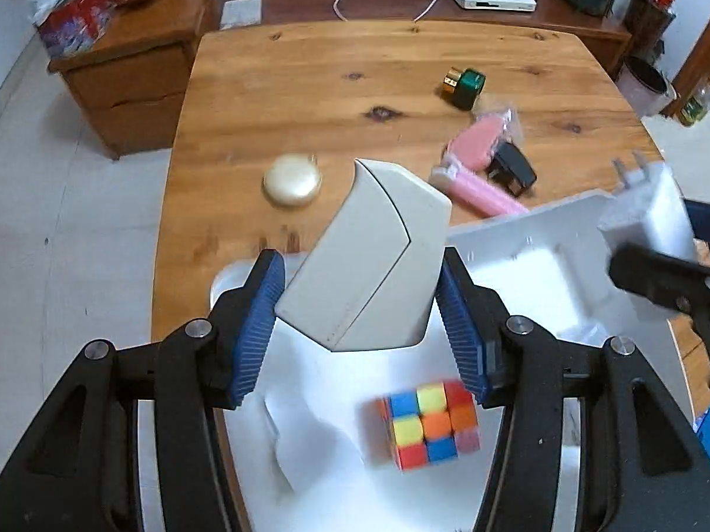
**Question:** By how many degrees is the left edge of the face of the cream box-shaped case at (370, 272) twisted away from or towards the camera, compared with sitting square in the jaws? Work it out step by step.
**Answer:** Normal (right, down, forward): x=0.02, y=0.13, z=-0.99
Line between the fingertips: x=1.00, y=0.00, z=0.01
Result: towards by 1°

